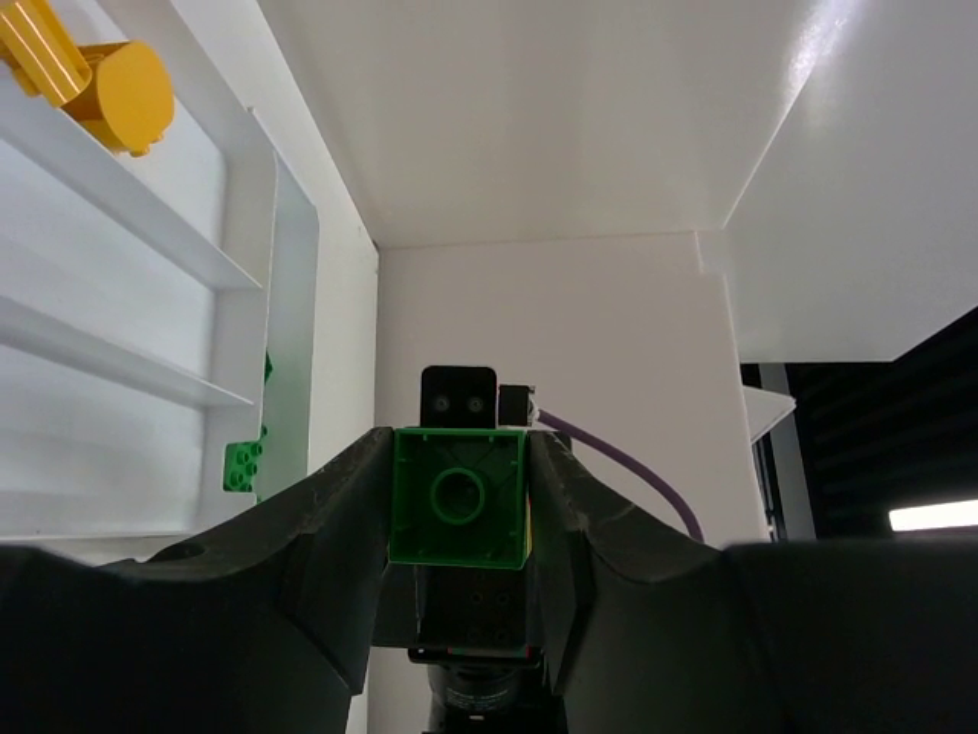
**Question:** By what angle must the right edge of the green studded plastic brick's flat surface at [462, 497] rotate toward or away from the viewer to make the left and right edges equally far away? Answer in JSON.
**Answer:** {"turn": "away", "degrees": 10}

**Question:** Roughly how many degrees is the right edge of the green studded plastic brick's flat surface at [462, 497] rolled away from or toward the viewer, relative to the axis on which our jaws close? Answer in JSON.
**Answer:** {"direction": "toward", "degrees": 7}

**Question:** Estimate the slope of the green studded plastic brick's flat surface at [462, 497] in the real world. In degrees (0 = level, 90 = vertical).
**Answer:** 85°

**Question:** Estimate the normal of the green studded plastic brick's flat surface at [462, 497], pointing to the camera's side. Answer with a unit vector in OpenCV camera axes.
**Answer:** (-0.14, -0.18, -0.97)

